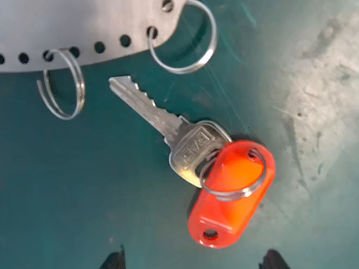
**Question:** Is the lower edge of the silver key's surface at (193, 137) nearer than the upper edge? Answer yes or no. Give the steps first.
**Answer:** Normal (right, down, forward): [-0.26, 0.31, -0.91]
Result: No.

